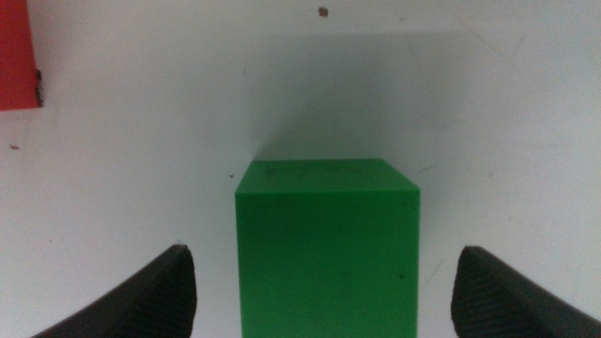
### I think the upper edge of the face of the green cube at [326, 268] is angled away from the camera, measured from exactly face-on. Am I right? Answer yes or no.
No

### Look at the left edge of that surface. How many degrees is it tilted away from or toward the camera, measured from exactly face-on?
Toward by 7°

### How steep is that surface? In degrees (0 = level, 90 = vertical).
3°

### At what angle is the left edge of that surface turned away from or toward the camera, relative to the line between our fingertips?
Toward by 4°

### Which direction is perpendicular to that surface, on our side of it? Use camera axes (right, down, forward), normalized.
[0.06, 0.16, -0.98]

